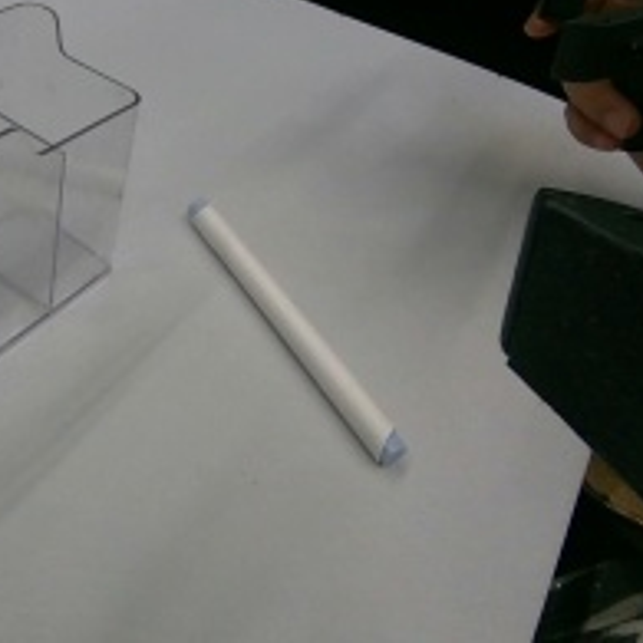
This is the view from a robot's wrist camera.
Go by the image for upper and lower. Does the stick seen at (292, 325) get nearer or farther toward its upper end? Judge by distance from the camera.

farther

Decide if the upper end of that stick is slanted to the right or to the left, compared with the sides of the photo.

left

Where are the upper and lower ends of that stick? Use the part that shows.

(195, 203) and (398, 459)

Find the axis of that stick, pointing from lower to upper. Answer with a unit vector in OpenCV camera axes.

(-0.56, -0.70, 0.45)

